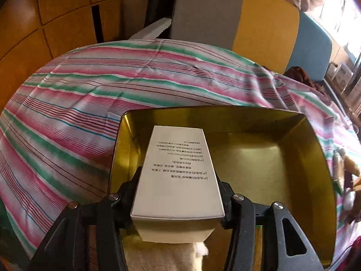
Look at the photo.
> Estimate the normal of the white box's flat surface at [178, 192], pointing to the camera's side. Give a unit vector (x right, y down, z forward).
[0.08, -0.82, -0.57]
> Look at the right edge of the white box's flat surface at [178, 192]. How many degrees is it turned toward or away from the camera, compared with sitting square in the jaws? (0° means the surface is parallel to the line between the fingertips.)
away from the camera by 3 deg
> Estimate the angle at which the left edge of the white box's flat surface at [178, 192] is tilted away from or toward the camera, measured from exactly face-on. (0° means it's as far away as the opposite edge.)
toward the camera by 5 deg
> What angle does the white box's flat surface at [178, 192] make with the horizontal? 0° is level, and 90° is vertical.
24 deg
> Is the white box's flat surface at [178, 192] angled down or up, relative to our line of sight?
up
